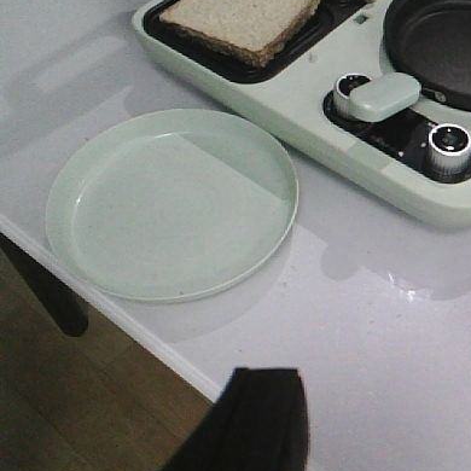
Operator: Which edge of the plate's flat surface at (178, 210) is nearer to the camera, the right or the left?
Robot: Right.
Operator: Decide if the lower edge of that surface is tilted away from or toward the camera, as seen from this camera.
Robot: Toward.
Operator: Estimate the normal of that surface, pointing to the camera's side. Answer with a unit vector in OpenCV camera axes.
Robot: x=-0.16, y=-0.55, z=-0.82
